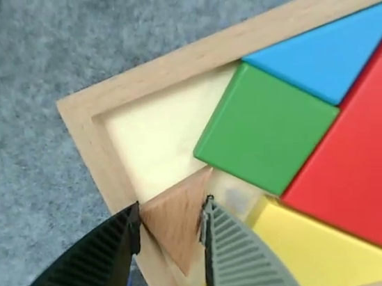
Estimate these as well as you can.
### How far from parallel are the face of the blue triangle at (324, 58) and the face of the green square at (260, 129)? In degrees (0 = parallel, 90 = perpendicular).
1 degree

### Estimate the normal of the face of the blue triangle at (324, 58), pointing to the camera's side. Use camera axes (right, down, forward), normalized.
[0.06, 0.30, -0.95]

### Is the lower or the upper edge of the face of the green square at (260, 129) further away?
The lower edge

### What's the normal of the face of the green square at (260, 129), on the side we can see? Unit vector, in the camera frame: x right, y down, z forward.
[0.05, 0.31, -0.95]

